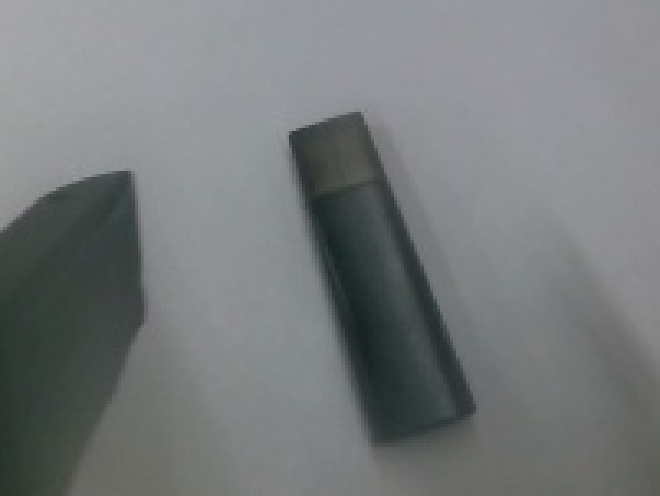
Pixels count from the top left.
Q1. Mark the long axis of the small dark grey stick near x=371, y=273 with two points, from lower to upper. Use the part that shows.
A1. x=430, y=432 and x=316, y=124

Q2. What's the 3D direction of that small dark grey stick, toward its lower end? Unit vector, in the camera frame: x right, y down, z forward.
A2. x=0.32, y=0.89, z=-0.33

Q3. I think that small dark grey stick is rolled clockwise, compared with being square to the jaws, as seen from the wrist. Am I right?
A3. Nope

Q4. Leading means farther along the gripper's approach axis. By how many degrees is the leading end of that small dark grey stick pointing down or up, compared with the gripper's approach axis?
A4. Up by 45°

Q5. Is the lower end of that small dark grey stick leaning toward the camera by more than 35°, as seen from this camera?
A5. Nope

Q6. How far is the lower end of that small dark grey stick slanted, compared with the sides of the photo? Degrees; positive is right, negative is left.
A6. 20

